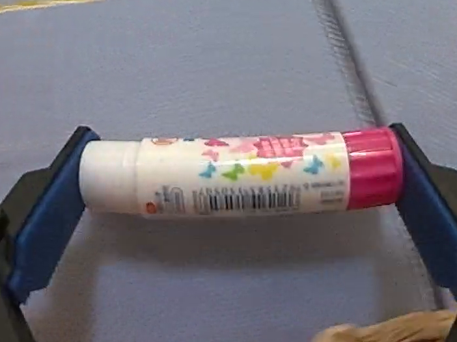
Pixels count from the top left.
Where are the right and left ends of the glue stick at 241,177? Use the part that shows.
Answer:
402,162 and 79,175
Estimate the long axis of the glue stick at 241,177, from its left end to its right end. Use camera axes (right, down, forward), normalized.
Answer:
[1.00, -0.03, -0.03]
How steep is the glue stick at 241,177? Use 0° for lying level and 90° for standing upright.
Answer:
2°
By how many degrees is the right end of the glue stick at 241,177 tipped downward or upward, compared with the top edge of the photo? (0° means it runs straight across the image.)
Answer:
2° upward
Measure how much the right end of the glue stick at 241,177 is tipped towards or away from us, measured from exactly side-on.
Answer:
0°
